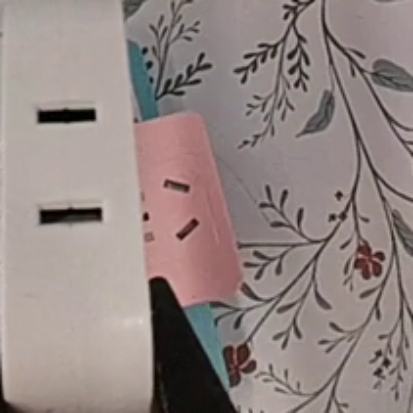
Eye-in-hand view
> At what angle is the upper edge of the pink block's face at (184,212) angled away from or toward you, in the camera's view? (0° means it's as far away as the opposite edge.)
Away by 5°
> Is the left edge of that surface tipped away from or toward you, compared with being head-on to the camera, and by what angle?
Toward by 4°
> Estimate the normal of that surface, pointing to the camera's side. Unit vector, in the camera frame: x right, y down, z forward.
(0.09, -0.09, -0.99)
